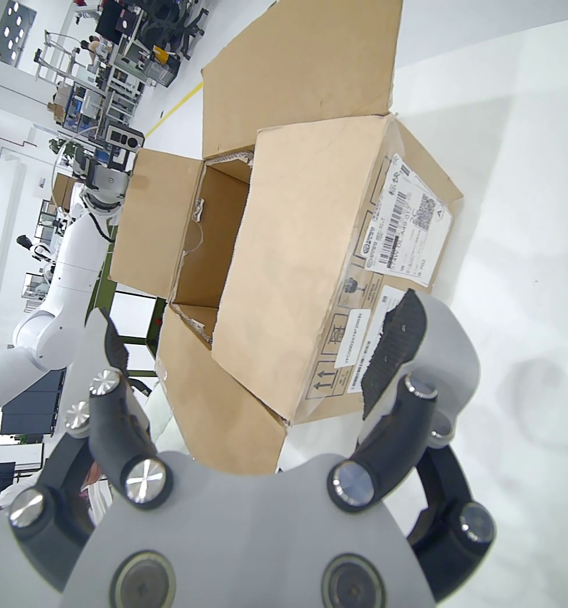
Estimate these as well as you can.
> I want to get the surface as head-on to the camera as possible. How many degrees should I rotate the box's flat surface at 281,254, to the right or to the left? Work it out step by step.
Normal (right, down, forward): [-0.70, -0.05, -0.71]
Result: turn it 46 deg right
